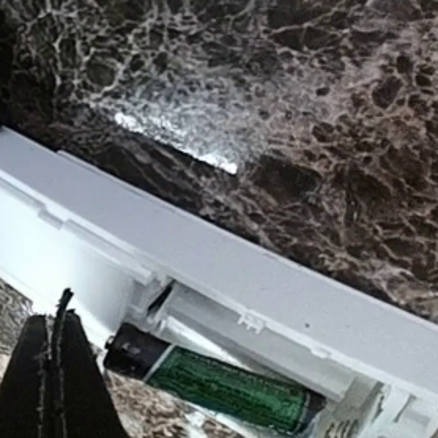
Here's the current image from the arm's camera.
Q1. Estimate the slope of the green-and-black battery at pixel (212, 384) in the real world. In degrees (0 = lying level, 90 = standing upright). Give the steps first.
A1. Ends: left (107, 344); right (320, 418)
Axis, right to left (right, down, forward): (-0.95, -0.31, 0.07)
Up: (-0.43, 0.37, -0.82)
Result: 14°

